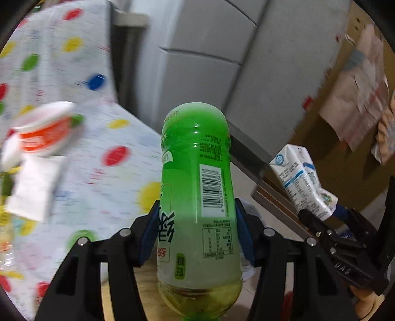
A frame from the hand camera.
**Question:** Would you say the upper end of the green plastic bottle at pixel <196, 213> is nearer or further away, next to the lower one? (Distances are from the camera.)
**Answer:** further away

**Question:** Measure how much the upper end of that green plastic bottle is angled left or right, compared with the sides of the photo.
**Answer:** left by 2 degrees

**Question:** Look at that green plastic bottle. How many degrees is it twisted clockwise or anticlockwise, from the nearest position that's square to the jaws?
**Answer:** anticlockwise by 3 degrees

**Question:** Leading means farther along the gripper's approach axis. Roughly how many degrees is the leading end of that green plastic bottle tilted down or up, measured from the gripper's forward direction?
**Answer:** up by 47 degrees

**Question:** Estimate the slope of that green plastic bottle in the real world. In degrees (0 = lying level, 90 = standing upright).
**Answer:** 14 degrees

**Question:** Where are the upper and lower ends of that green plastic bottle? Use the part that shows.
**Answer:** <193, 102> and <201, 320>

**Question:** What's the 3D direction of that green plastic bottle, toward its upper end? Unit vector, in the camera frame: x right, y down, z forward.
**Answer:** x=-0.04, y=-0.86, z=0.50

